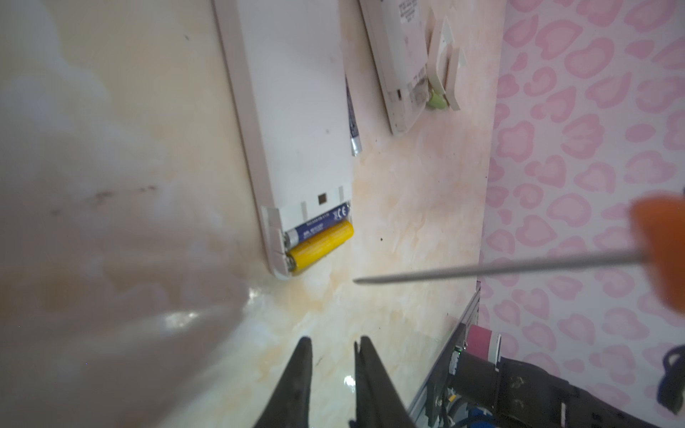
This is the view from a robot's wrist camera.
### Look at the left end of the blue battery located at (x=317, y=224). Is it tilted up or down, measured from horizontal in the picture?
Down

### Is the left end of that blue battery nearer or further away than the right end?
Nearer

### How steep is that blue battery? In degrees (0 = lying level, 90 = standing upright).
4°

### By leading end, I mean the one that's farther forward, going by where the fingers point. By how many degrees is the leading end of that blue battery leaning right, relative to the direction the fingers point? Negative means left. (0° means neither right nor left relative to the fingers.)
44

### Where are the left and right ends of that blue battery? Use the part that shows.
(x=283, y=242) and (x=350, y=207)

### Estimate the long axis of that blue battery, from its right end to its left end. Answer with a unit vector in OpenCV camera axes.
x=-0.66, y=0.33, z=-0.67

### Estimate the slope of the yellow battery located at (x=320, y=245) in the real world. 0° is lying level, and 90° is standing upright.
5°

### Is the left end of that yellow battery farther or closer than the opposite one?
Closer

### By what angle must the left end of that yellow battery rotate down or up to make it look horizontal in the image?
Turn it up by 32°

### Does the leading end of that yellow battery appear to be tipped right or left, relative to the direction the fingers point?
Right

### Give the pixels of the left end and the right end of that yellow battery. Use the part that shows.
(x=288, y=265) and (x=352, y=225)

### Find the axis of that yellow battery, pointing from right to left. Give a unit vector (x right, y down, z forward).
x=-0.67, y=0.34, z=-0.66

